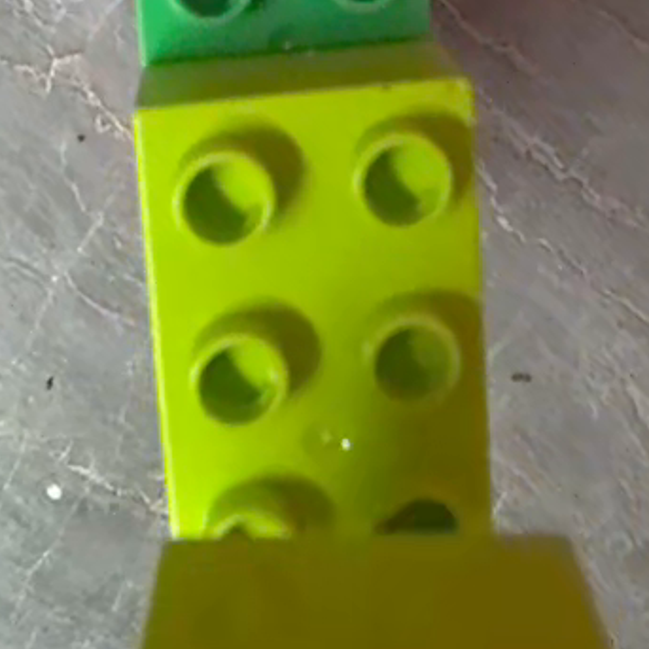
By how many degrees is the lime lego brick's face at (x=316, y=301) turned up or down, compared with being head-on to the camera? 19° down
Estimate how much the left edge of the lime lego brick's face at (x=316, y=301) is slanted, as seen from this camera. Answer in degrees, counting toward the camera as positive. 4
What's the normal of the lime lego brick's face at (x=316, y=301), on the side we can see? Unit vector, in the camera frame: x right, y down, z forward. x=0.08, y=0.34, z=-0.94
